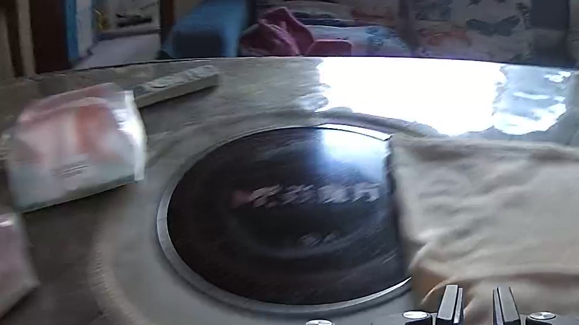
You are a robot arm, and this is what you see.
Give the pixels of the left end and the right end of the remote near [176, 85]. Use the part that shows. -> [133, 98] and [219, 73]
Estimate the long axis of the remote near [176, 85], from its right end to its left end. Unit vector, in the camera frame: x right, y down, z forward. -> (-0.83, 0.31, -0.47)
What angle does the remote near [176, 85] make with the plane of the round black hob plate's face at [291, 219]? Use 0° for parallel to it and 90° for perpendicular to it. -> 0 degrees.
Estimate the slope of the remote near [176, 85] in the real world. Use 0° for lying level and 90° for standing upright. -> 0 degrees.
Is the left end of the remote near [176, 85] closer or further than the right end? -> Closer.
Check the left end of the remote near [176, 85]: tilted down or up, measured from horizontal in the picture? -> Down.
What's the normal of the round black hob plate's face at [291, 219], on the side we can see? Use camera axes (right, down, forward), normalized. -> (-0.04, -0.86, -0.51)
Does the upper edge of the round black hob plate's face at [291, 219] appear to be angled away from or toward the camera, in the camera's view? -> Away from the camera.
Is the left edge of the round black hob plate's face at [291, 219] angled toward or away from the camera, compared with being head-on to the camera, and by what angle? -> 5 degrees away from the camera.
